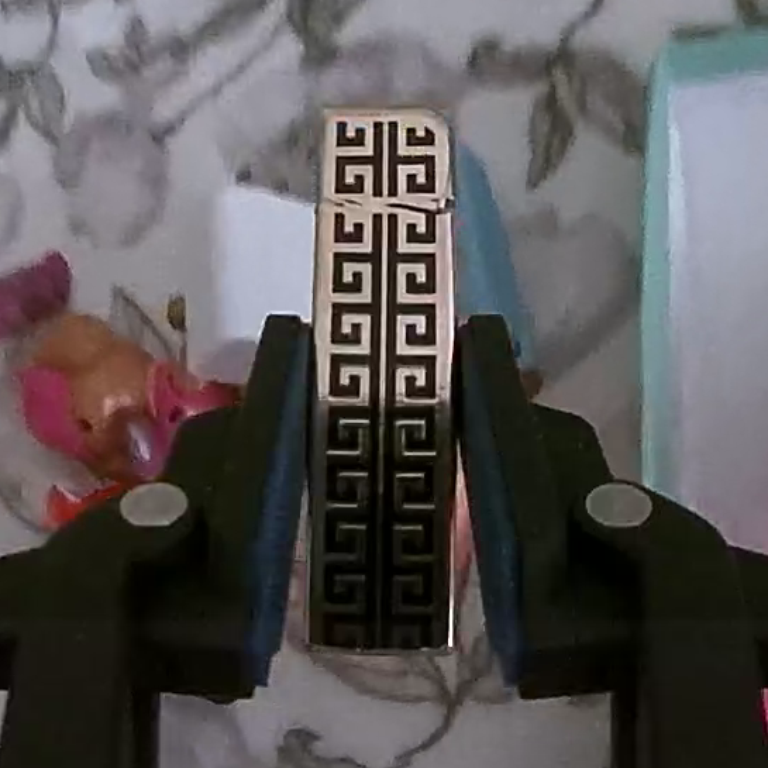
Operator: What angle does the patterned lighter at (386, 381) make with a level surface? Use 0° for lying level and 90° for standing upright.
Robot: 11 degrees
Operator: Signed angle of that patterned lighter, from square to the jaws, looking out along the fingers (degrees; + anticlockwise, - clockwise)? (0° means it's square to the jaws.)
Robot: 0
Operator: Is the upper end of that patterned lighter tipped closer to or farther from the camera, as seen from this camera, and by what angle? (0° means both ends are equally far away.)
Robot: farther by 3 degrees
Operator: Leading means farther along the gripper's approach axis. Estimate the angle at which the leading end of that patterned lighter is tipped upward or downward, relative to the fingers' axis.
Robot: up by 55 degrees
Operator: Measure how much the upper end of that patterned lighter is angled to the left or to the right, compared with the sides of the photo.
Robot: 0 degrees
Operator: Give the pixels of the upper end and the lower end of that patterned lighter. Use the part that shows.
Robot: (383, 109) and (387, 651)
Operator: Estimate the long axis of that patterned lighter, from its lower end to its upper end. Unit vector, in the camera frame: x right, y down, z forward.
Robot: x=-0.01, y=-1.00, z=0.04
